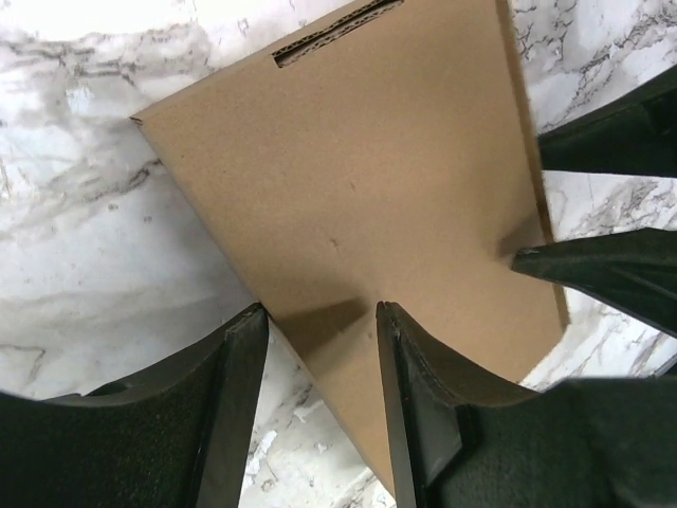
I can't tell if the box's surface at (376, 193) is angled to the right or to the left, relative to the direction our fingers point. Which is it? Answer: Right
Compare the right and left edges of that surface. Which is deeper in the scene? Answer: Right
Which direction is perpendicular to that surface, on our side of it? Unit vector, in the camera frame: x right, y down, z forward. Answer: (0.49, 0.22, -0.84)
